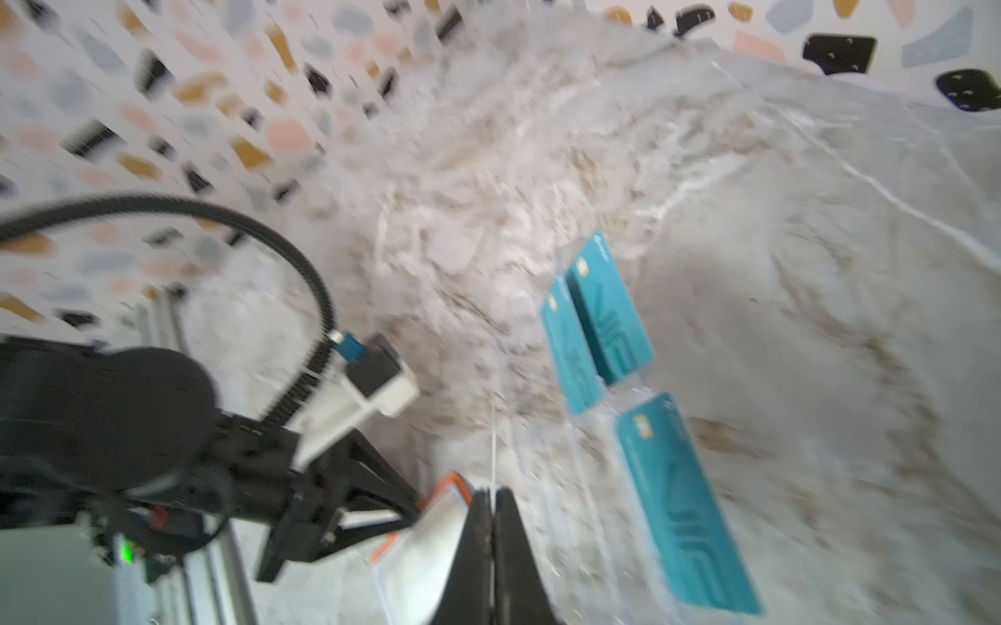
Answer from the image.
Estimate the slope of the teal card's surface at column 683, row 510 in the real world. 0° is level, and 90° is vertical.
48 deg.
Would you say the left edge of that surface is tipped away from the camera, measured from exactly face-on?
Yes.
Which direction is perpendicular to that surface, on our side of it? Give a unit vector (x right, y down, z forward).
(-0.90, -0.04, -0.44)
